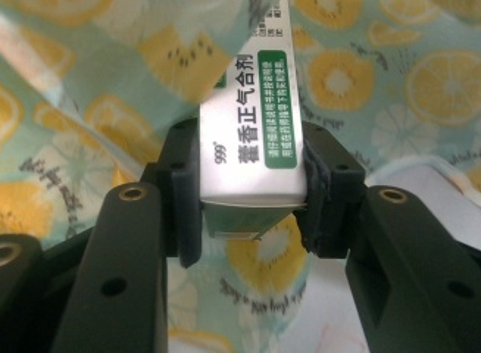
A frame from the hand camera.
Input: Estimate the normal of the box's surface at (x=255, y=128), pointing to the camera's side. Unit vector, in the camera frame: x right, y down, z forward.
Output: (0.07, -0.27, -0.96)
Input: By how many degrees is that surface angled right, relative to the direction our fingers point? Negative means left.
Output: 2
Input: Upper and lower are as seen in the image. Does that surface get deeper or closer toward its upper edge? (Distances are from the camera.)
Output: Deeper
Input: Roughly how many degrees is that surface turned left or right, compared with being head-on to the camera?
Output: 7 degrees right
